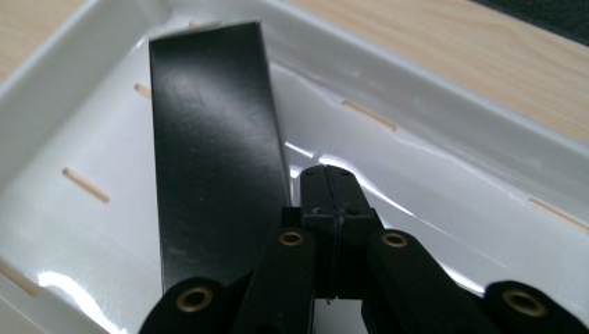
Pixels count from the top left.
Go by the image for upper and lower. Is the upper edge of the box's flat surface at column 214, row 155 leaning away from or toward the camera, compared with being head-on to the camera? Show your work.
Normal (right, down, forward): (0.00, -0.23, -0.97)
Result: Away from the camera.
